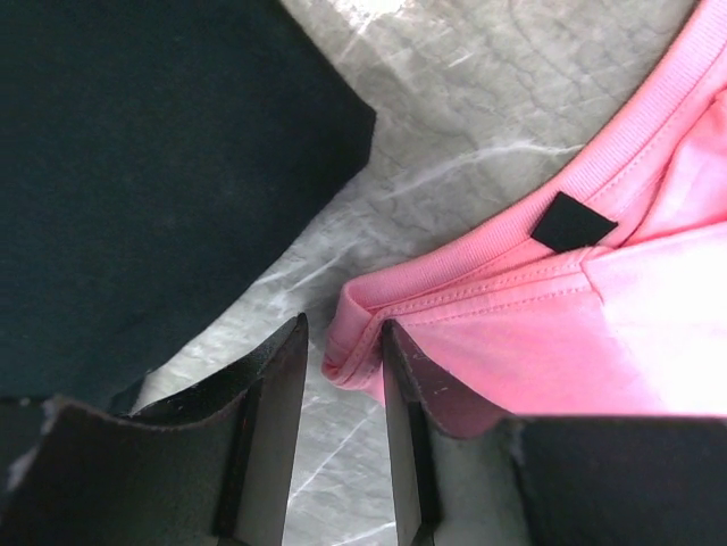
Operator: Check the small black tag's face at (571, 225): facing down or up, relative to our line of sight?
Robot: down
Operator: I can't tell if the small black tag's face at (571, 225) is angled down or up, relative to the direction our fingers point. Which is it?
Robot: up
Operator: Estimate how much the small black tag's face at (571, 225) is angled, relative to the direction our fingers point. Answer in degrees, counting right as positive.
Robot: -9
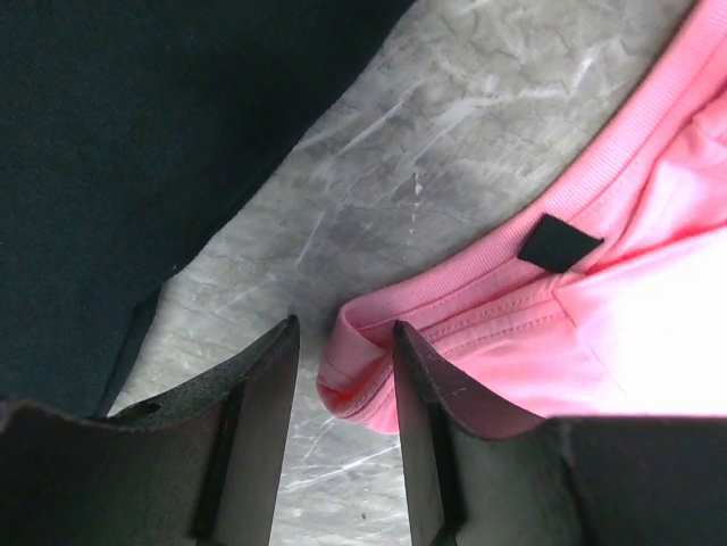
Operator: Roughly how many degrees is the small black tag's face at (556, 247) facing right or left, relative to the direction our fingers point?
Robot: left by 5°
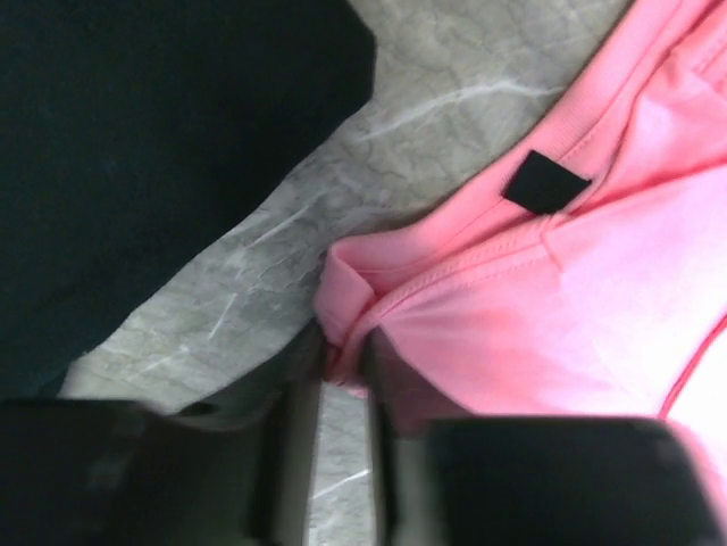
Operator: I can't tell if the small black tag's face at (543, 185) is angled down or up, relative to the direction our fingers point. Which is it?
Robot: up
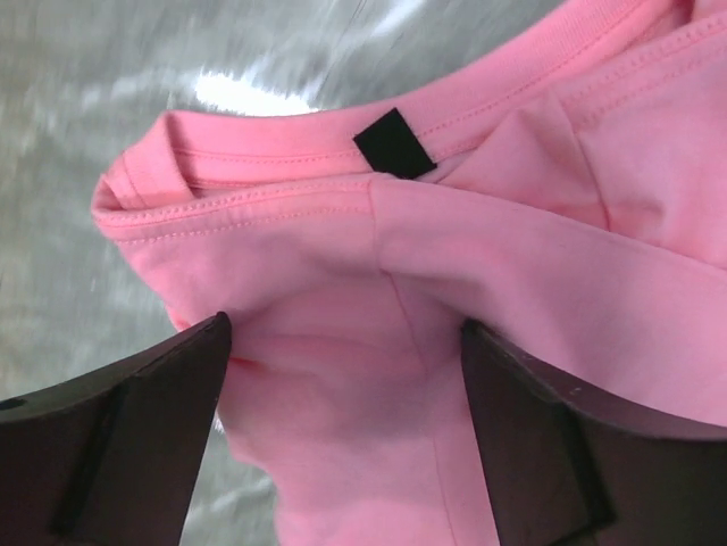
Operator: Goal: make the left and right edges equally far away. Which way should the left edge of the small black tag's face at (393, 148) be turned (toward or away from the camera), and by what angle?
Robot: turn it toward the camera by 1°
